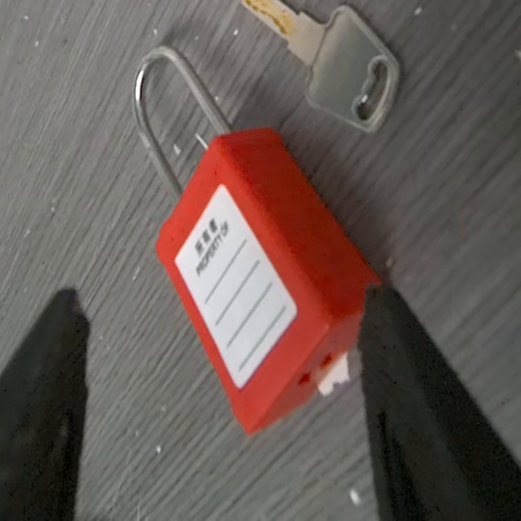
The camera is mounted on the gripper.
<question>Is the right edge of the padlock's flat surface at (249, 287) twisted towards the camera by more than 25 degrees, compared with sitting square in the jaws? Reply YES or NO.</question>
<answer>YES</answer>
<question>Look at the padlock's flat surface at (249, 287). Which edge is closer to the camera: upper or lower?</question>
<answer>upper</answer>
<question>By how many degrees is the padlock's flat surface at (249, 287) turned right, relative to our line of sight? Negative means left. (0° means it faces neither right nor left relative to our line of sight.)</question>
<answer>-48</answer>
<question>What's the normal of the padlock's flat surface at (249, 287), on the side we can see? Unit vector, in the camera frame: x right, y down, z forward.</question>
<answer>x=-0.71, y=0.22, z=-0.67</answer>
